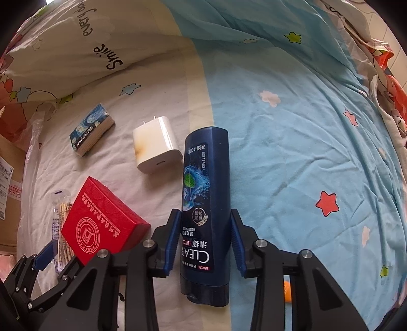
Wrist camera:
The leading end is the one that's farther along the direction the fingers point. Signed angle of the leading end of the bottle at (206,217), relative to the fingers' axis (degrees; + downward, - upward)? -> -58
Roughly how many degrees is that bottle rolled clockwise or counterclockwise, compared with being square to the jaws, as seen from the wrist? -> 1° CCW.
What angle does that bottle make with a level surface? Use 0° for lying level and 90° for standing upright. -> 1°.
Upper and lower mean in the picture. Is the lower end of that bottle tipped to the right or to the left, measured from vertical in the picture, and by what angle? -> 1° right.
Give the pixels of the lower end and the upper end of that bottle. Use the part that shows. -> (206,307) and (204,126)
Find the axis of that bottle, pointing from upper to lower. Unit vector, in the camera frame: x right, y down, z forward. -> x=0.01, y=0.94, z=-0.35
